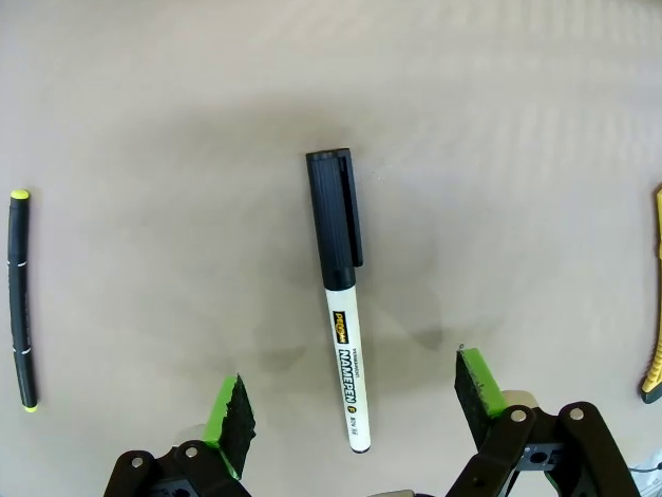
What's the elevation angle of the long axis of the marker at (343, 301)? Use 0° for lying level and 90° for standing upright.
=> 2 deg
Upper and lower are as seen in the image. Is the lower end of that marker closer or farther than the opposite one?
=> Farther
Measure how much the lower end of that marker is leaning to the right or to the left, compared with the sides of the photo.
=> To the right by 6 deg
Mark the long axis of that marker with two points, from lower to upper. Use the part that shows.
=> (358, 452) and (327, 150)
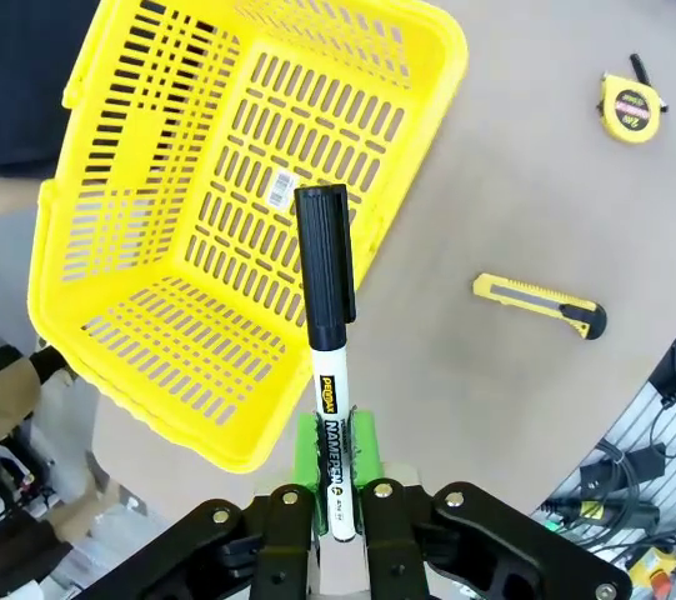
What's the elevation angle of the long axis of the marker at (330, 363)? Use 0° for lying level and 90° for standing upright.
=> 7 deg
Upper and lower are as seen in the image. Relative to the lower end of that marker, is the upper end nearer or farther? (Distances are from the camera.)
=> Nearer
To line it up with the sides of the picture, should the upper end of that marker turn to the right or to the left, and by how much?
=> Turn it to the right by 3 deg
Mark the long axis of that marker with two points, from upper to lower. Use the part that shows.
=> (320, 186) and (339, 541)
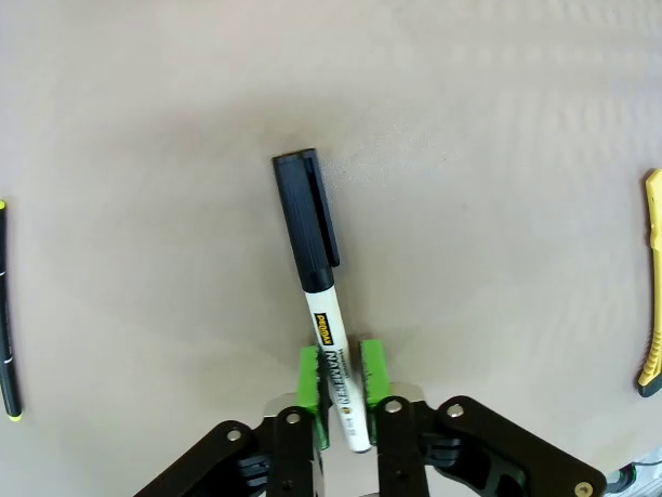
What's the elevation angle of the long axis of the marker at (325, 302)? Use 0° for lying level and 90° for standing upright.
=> 5 deg
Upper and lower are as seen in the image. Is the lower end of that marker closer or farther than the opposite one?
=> Farther
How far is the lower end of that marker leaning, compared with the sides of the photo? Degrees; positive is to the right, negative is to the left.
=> 13
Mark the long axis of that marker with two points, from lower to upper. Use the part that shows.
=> (358, 452) and (292, 153)
